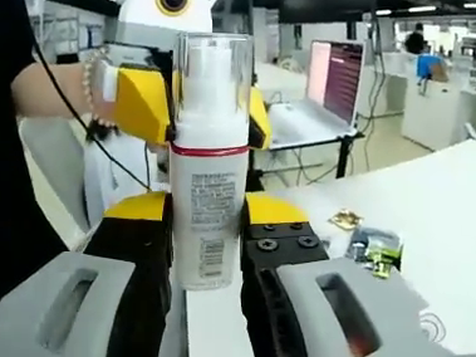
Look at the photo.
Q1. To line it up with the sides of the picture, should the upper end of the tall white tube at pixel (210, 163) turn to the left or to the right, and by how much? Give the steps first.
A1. Ends: upper (212, 34); lower (207, 290)
Result: Turn it left by 1°

